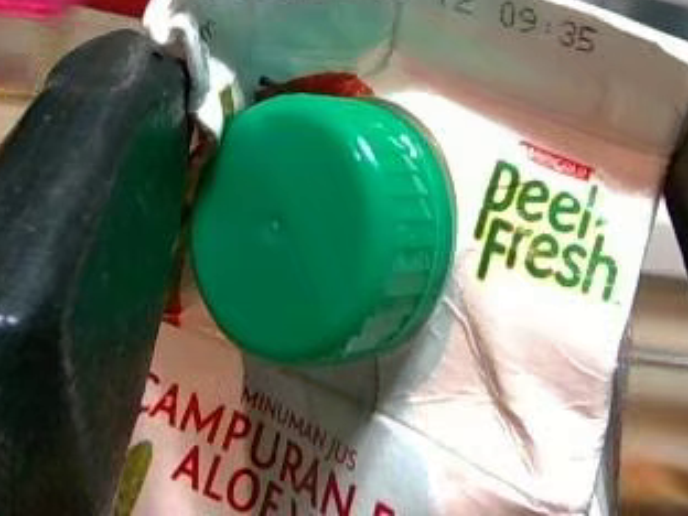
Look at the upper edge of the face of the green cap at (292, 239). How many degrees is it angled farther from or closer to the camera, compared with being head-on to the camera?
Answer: Closer by 8 degrees.
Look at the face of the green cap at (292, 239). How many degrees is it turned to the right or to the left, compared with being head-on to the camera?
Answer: Left by 34 degrees.
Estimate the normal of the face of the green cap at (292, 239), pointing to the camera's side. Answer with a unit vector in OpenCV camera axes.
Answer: (-0.51, 0.14, -0.85)
